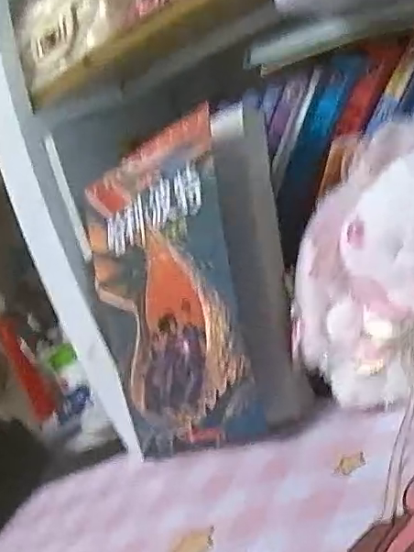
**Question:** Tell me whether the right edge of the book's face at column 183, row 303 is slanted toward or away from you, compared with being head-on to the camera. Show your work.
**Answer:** Normal (right, down, forward): (-0.75, 0.17, -0.64)
Result: Toward me

